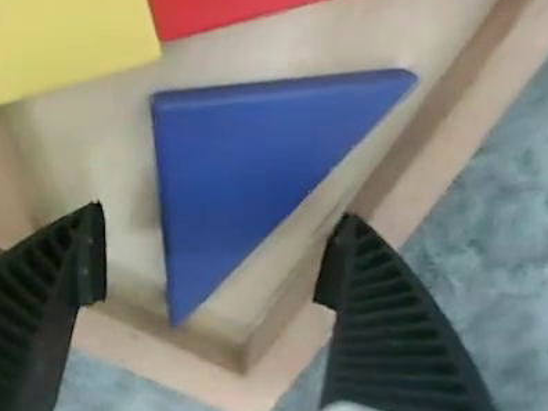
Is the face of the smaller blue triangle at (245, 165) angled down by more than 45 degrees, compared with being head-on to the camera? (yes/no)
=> no
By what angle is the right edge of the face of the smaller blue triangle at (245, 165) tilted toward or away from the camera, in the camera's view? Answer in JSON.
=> {"direction": "away", "degrees": 15}
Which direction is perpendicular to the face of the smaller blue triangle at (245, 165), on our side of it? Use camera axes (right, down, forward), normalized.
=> x=0.27, y=0.50, z=-0.82
